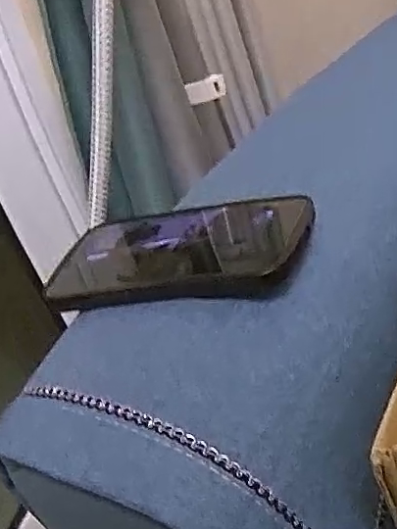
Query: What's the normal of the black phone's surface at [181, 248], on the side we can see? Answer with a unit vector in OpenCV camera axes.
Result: x=-0.33, y=-0.79, z=-0.51
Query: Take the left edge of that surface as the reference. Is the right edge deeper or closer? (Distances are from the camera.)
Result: closer
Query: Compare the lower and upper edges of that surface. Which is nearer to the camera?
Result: lower
